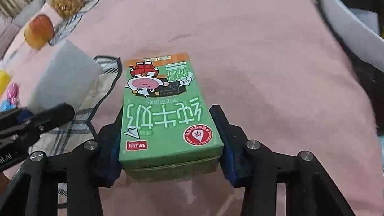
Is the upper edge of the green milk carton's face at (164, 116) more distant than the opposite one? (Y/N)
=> Y
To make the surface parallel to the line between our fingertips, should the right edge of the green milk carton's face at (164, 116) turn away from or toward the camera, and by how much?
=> Turn it 2 degrees away from the camera
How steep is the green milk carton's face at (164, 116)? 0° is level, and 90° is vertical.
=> 26 degrees
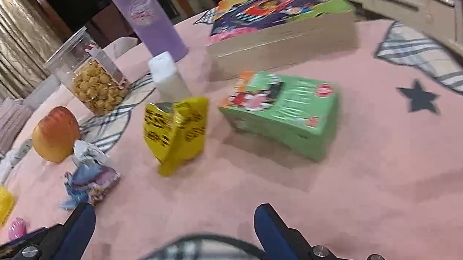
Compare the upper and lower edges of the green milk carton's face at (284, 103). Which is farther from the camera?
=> The upper edge
